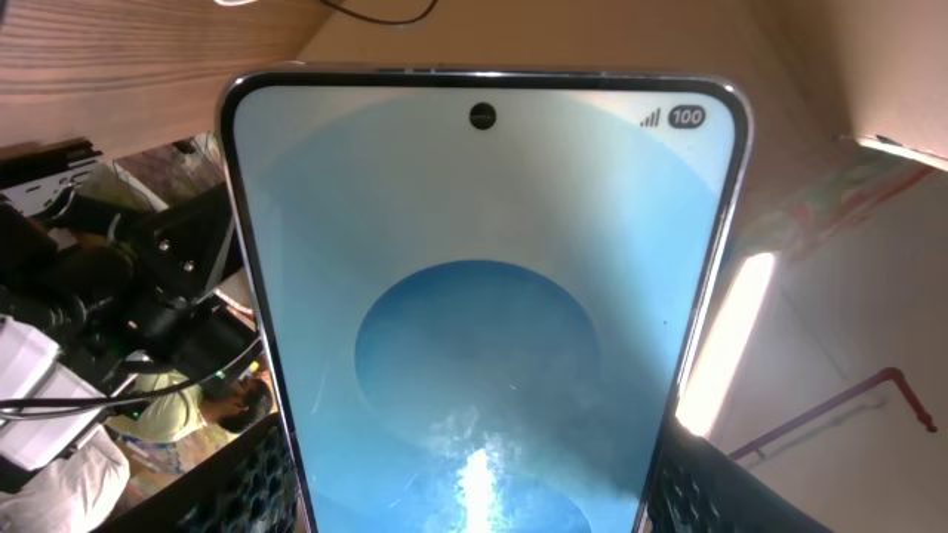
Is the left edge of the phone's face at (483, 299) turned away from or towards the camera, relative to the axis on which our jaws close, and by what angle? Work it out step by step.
Normal (right, down, forward): (-0.02, 0.40, -0.92)
Line between the fingertips: (1.00, 0.01, 0.00)
Result: away from the camera by 1°

